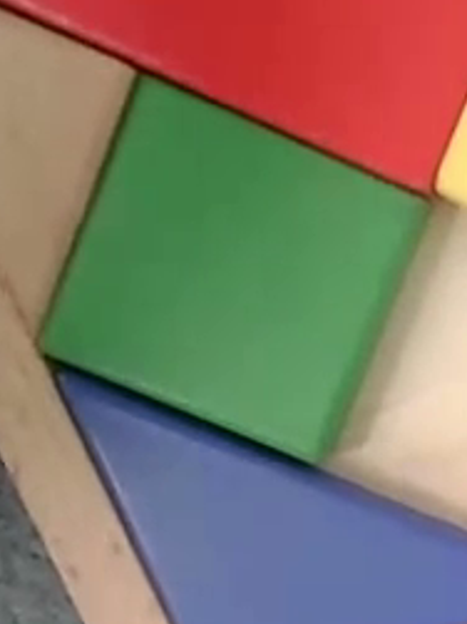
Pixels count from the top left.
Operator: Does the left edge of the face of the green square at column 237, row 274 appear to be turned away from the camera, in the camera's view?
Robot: yes
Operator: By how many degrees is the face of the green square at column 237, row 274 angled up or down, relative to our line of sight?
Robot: 2° up
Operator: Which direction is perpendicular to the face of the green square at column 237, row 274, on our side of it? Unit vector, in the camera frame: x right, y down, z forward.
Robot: (-0.29, -0.01, -0.96)
